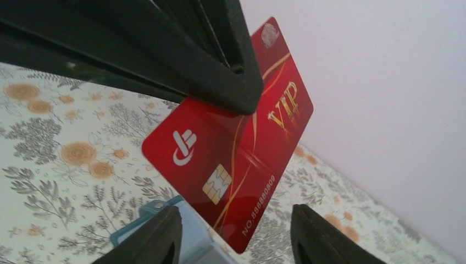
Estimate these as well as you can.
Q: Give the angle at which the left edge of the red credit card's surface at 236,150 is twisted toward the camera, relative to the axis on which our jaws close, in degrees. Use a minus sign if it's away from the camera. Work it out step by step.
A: Normal (right, down, forward): [0.70, -0.07, -0.71]
Line between the fingertips: [1.00, -0.01, -0.04]
Result: 47
